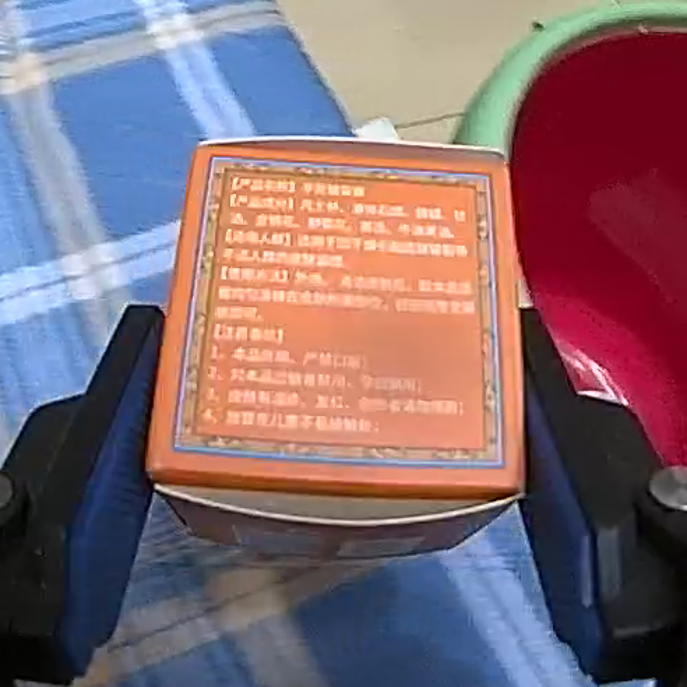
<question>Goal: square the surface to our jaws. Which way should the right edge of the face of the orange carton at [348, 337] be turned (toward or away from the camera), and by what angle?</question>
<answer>Turn it toward the camera by 3°.</answer>
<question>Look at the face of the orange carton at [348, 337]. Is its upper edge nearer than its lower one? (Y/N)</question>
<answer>N</answer>
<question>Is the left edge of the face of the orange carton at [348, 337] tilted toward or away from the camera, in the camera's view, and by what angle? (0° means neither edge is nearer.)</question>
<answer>Toward by 4°.</answer>
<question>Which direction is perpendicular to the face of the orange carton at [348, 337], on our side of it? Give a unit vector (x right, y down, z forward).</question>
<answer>(0.07, -0.36, -0.93)</answer>
